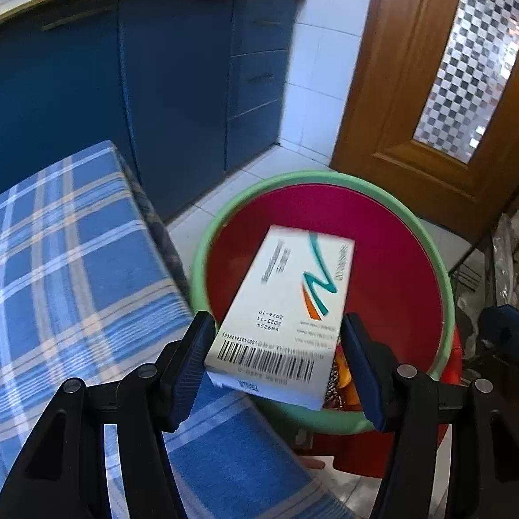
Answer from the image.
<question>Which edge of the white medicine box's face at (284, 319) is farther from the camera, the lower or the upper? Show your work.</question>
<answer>Normal (right, down, forward): (-0.04, -0.61, -0.79)
Result: the upper edge</answer>
